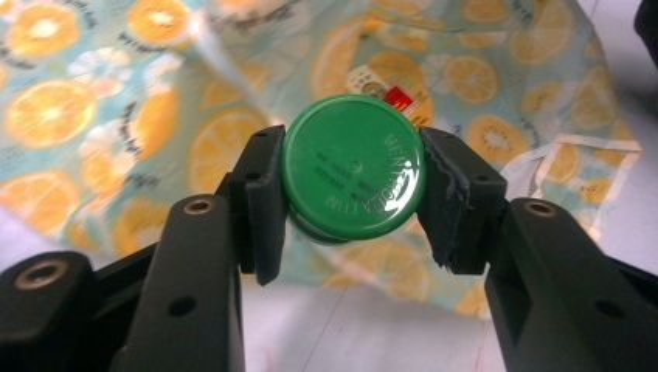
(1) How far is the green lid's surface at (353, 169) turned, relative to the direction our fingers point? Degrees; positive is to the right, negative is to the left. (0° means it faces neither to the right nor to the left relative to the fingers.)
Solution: 6
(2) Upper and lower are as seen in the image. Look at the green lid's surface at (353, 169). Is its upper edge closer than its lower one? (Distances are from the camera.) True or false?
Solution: false
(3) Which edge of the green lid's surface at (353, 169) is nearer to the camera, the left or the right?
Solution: left
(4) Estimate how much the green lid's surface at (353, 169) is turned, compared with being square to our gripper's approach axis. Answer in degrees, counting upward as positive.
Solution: 27
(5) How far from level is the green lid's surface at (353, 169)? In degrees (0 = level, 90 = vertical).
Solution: 10 deg
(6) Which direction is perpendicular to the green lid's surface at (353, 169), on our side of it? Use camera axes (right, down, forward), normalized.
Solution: [0.09, -0.17, -0.98]
